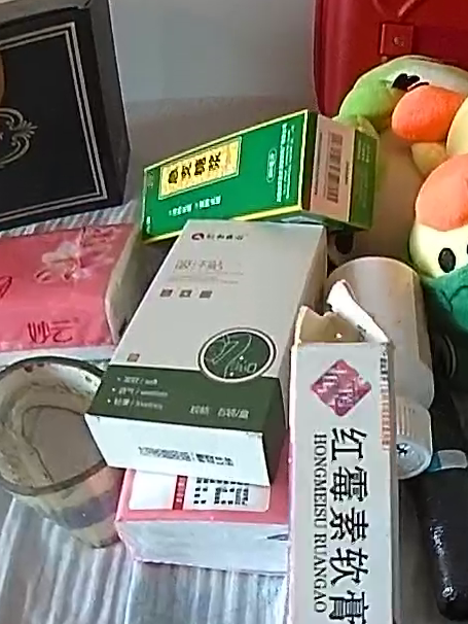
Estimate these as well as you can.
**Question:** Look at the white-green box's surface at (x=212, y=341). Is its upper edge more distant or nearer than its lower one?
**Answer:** more distant

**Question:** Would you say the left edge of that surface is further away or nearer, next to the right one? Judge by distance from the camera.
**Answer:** further away

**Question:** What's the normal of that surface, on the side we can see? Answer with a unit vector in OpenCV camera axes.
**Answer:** x=-0.13, y=-0.75, z=-0.65

